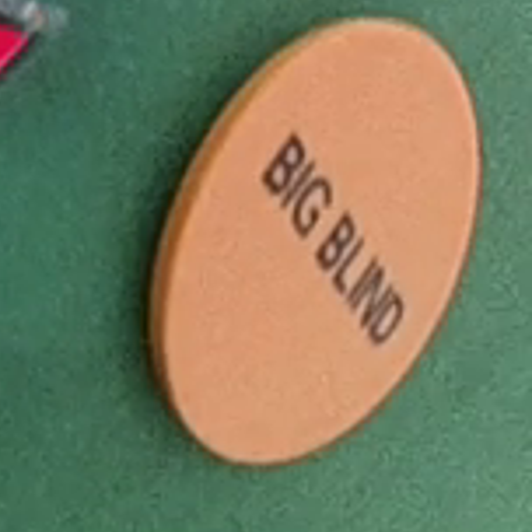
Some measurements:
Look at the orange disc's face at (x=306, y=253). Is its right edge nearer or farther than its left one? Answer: farther
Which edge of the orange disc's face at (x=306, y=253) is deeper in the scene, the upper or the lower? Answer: lower
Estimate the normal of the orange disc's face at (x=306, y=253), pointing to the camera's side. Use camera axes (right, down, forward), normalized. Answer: (0.68, 0.31, -0.67)
